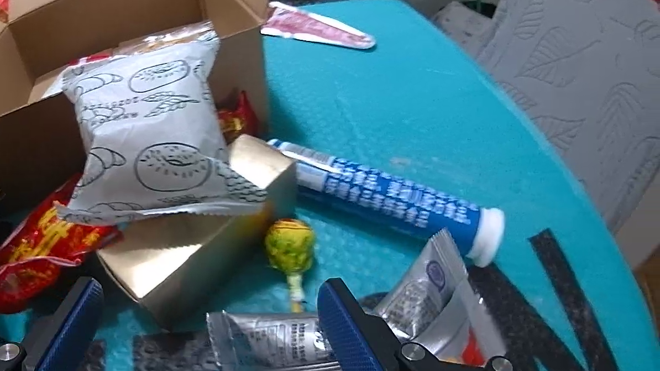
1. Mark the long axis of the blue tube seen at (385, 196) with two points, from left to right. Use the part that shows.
(264, 156) and (501, 241)
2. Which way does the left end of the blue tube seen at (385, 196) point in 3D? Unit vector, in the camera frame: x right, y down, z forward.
x=-0.93, y=-0.32, z=0.18
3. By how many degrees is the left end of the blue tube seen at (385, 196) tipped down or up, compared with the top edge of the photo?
20° up
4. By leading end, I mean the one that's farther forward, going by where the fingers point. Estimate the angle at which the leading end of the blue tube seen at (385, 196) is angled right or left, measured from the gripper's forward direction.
56° left
